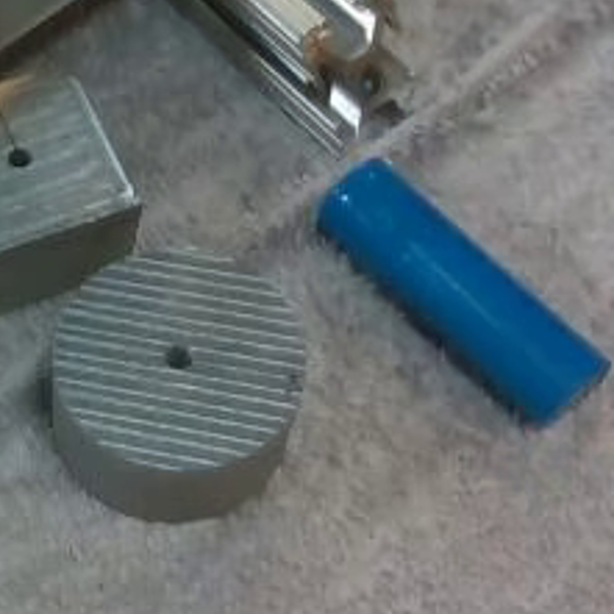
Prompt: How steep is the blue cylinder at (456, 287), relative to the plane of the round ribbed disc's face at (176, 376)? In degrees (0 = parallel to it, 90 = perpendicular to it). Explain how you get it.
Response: Ends: right (577, 399); left (340, 181)
Axis, left to right (right, down, forward): x=0.67, y=0.69, z=-0.28
Other normal: x=0.13, y=-0.46, z=-0.88
Result: 1°.

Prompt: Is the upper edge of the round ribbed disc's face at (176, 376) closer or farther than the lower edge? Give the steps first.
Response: Normal (right, down, forward): x=0.13, y=-0.46, z=-0.88
Result: Farther.

